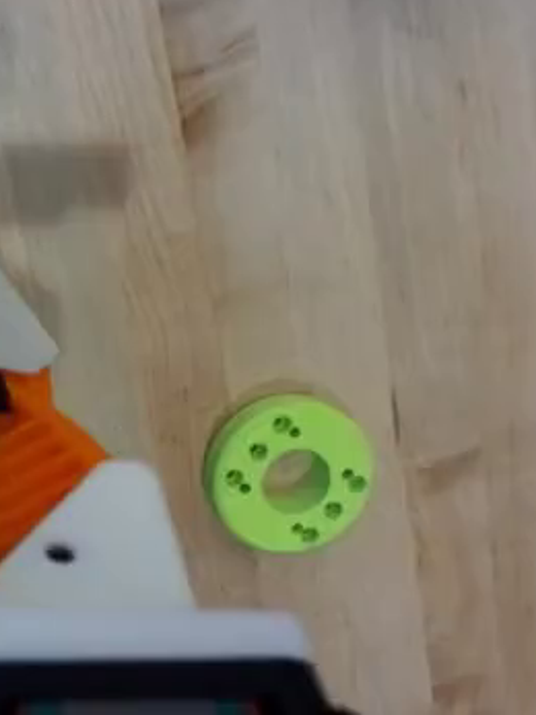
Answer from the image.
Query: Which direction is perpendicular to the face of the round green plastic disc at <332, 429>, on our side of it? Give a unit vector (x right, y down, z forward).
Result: [0.41, 0.23, -0.88]
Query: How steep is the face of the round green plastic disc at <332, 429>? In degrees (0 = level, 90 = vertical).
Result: 1°
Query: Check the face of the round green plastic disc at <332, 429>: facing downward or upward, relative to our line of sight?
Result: down
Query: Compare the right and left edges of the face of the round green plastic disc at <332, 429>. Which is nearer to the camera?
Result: left
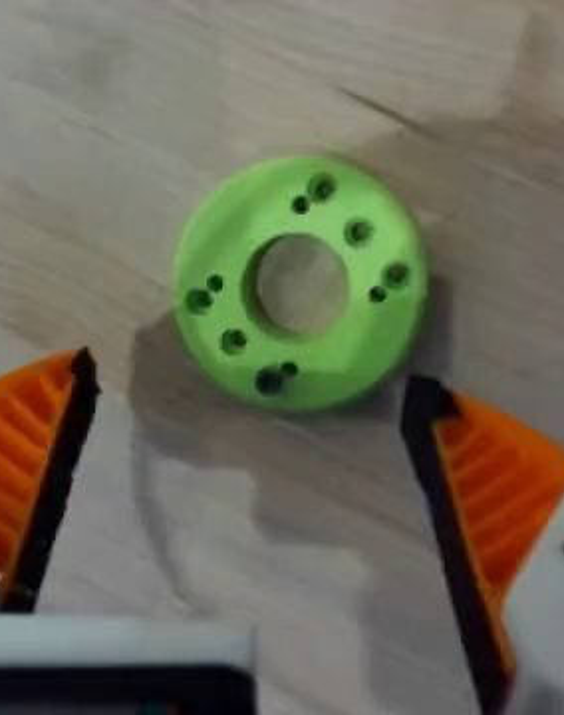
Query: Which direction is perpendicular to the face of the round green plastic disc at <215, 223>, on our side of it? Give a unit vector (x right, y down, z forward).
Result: [-0.16, 0.20, -0.97]
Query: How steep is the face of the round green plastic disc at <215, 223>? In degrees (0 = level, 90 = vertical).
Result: 1°
